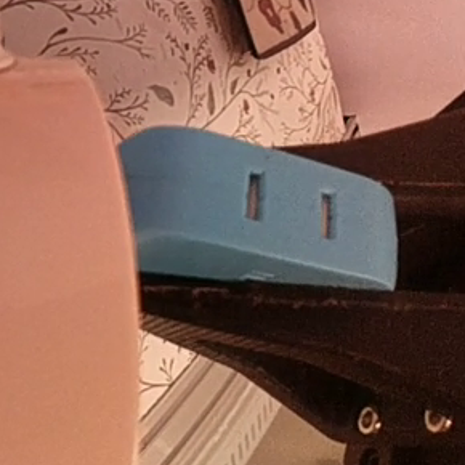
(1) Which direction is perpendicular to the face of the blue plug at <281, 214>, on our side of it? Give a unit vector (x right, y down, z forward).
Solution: (0.44, -0.26, -0.86)
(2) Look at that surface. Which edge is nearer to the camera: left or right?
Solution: left
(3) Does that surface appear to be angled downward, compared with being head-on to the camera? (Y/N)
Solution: N
